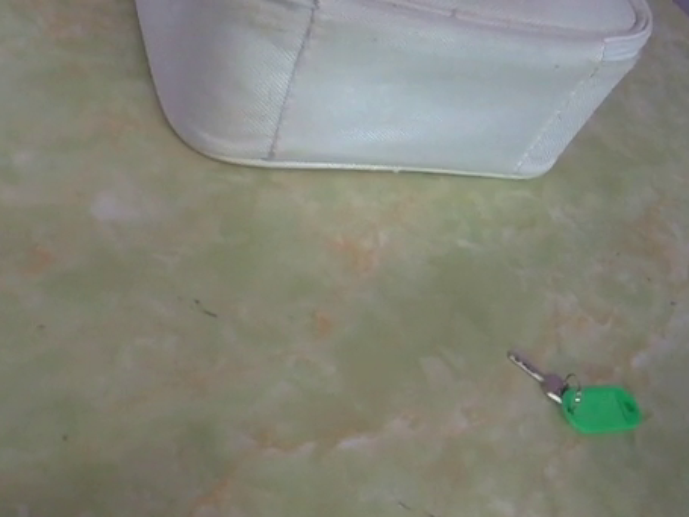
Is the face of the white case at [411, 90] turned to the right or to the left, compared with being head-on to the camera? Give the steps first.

Normal (right, down, forward): (0.27, 0.77, -0.58)
Result: to the right

